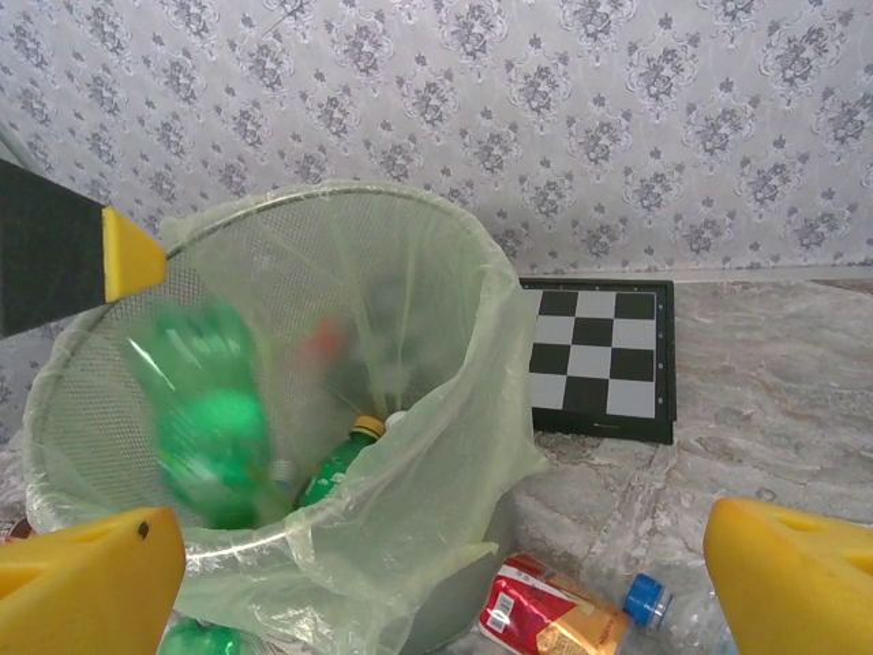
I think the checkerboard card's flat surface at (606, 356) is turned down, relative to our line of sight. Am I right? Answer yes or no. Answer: no
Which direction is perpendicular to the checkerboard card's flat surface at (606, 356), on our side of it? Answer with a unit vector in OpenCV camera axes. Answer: [-0.22, -0.68, -0.70]
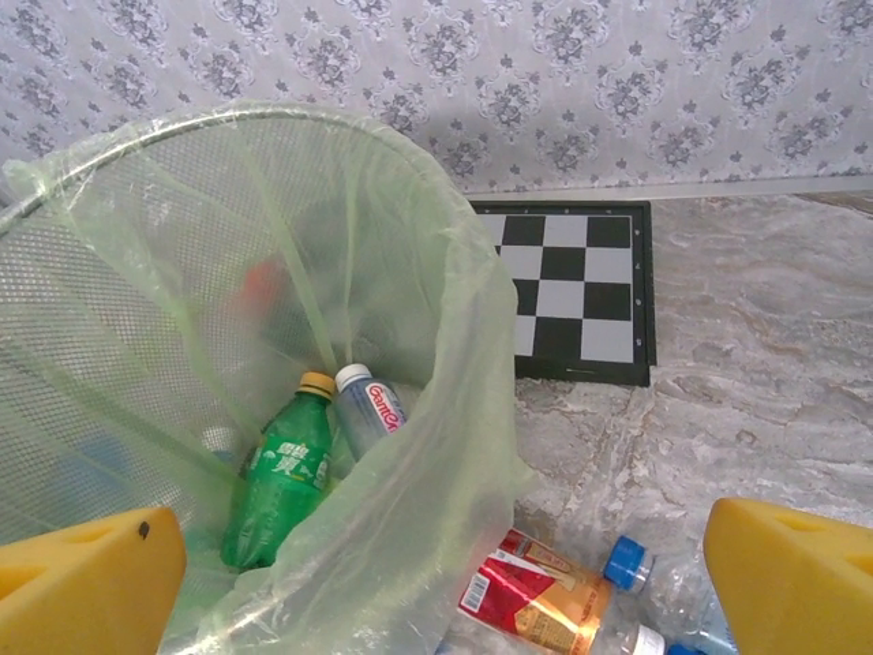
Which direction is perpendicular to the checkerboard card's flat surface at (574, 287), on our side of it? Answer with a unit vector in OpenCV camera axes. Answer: [-0.18, -0.53, -0.83]
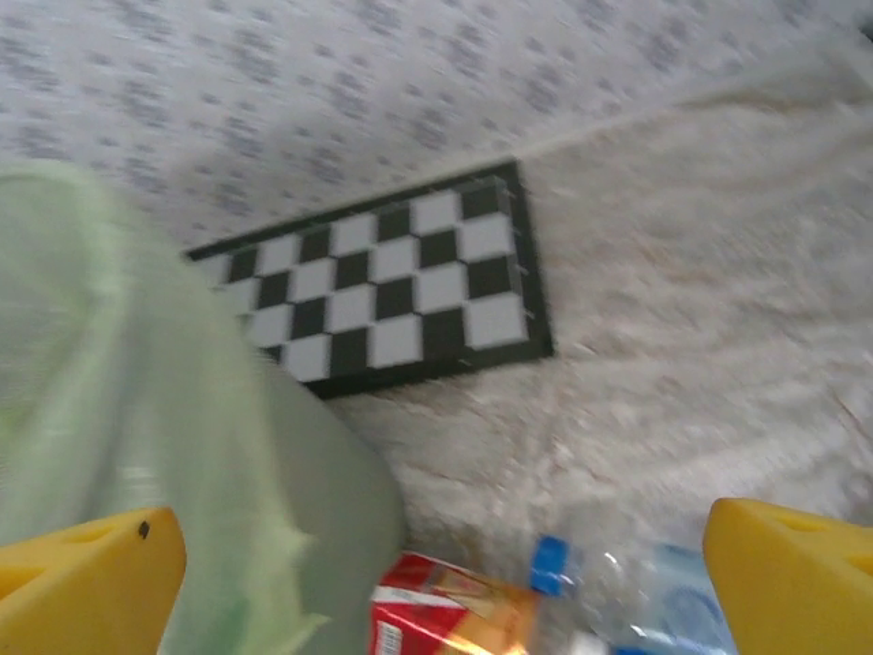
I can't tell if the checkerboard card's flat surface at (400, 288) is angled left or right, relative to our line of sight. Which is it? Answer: left
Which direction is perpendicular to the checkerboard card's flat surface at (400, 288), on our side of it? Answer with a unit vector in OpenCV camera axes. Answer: [-0.32, -0.46, -0.83]
